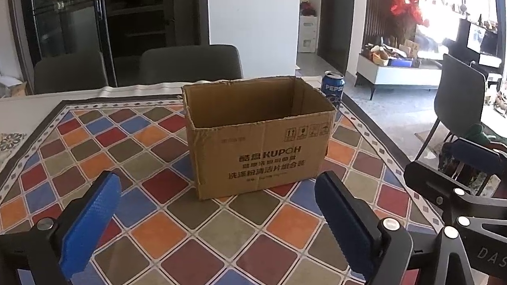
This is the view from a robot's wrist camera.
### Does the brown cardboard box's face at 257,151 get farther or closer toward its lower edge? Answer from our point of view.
Farther

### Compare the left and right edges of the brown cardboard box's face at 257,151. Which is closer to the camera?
The left edge

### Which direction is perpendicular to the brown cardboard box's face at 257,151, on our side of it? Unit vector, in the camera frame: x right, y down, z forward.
[0.30, 0.60, -0.74]

